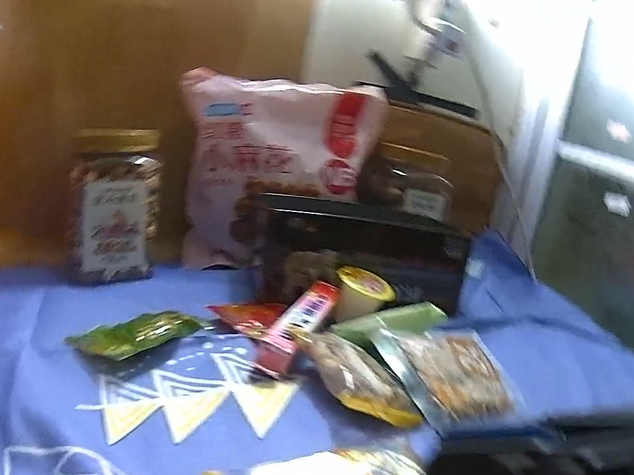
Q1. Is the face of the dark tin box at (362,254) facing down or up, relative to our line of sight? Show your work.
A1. Normal (right, down, forward): x=0.24, y=0.18, z=-0.95
Result: Down

